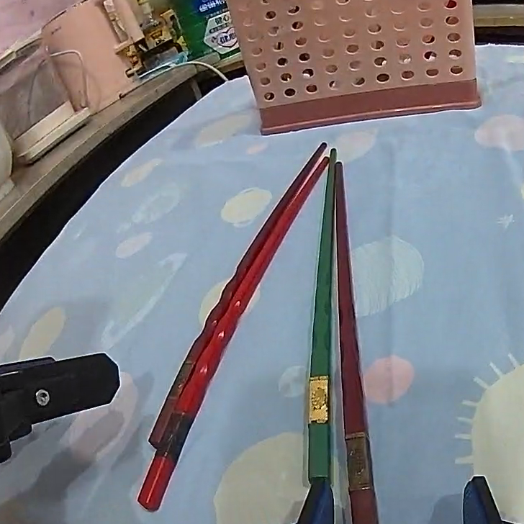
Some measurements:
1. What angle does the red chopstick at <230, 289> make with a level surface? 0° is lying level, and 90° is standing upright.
1°
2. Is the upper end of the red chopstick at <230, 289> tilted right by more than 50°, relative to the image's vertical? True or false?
false
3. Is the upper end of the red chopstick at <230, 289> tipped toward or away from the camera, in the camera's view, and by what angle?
43° away
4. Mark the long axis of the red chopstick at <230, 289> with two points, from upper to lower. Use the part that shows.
<326, 143> and <151, 445>
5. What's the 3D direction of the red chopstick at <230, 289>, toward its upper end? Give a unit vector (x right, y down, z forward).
x=0.37, y=-0.65, z=0.66
